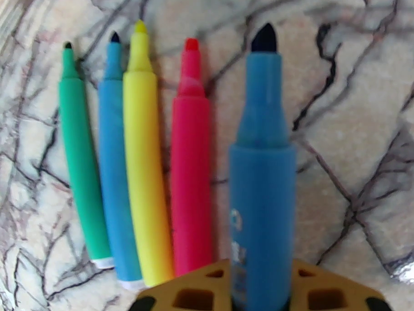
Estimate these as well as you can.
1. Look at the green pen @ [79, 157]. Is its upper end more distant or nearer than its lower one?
More distant
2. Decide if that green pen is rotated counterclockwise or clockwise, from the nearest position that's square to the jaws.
CCW
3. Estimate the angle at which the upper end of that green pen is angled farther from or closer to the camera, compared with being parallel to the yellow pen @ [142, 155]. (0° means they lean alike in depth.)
Farther by 9°
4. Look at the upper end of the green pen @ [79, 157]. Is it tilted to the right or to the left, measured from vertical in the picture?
Left
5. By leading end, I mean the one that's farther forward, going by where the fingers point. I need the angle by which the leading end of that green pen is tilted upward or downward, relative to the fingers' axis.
Up by 47°
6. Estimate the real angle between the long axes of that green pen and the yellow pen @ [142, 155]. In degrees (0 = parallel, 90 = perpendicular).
11°
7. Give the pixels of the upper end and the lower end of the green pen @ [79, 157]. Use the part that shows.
[70, 42] and [107, 268]
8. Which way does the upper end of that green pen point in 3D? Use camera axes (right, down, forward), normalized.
x=-0.25, y=-0.96, z=0.13
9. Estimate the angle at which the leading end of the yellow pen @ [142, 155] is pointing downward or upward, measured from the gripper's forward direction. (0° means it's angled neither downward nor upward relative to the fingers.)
Up by 50°
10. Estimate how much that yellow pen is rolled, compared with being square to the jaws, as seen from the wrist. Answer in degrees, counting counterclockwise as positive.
7
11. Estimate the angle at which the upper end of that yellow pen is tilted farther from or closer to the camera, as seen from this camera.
Farther by 4°
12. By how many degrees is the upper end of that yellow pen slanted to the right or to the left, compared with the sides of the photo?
Left by 4°
